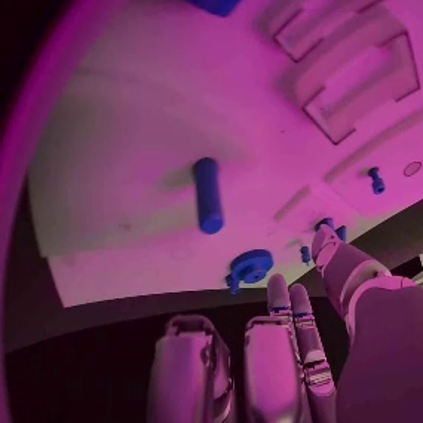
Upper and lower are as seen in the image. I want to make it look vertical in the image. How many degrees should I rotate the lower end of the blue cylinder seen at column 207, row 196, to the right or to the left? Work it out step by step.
Ends: lower column 212, row 233; upper column 204, row 158
Result: Turn it 6° to the left
